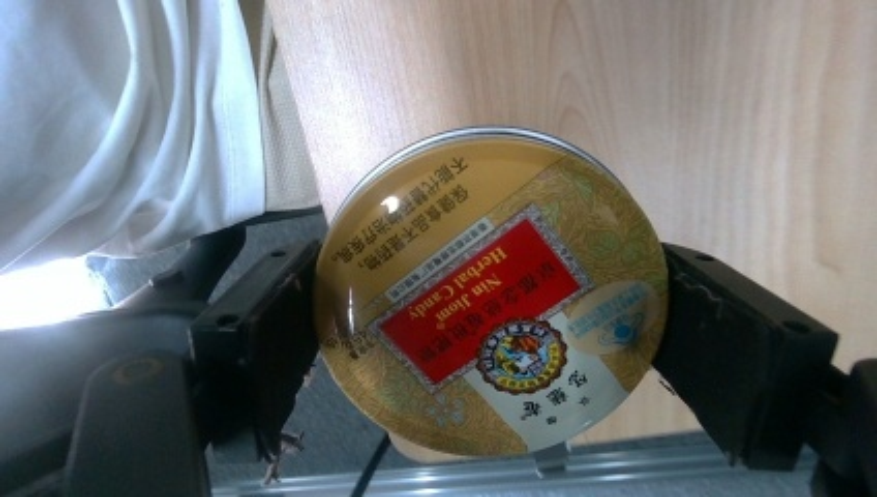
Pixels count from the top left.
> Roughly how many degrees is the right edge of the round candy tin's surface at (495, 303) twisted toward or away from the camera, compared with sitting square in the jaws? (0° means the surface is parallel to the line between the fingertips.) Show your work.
Normal (right, down, forward): (-0.03, 0.29, -0.96)
Line between the fingertips: (1.00, 0.01, 0.01)
Result: Toward by 2 degrees.
